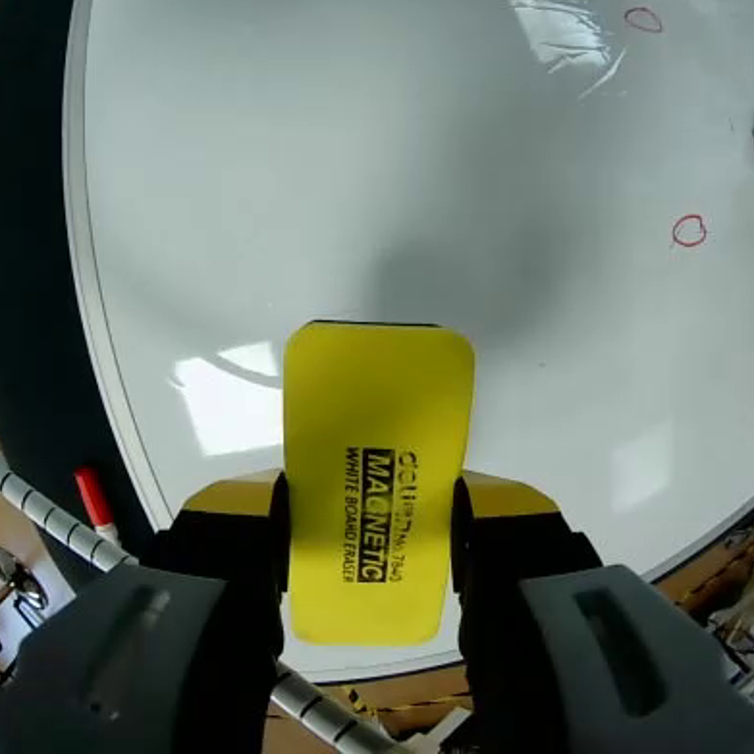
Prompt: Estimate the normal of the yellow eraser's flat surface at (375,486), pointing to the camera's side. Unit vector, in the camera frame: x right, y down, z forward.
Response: (0.02, 0.13, -0.99)

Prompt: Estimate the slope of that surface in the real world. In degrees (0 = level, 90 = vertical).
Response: 7 degrees

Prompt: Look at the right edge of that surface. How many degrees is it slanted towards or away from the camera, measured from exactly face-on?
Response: 1 degree away from the camera

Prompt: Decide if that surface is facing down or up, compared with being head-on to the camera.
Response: down

